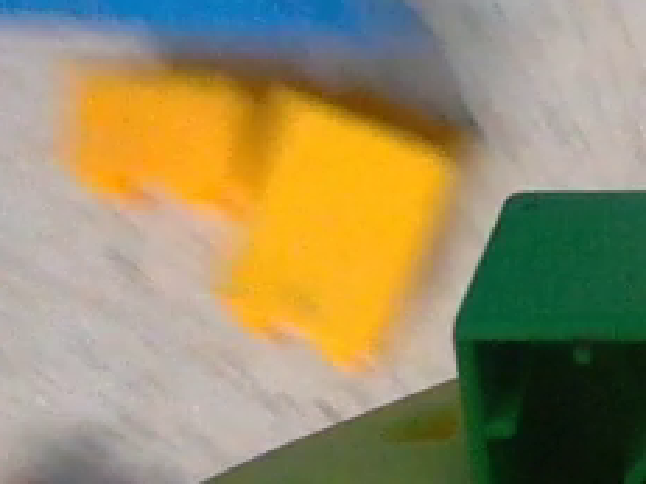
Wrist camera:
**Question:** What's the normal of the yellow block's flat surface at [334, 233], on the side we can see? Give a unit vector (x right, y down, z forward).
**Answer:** x=-0.27, y=0.21, z=-0.94

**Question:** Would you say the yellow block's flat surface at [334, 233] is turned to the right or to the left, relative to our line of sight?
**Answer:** To the left.

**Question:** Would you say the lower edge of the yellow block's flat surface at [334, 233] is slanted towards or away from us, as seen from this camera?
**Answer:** Away from us.

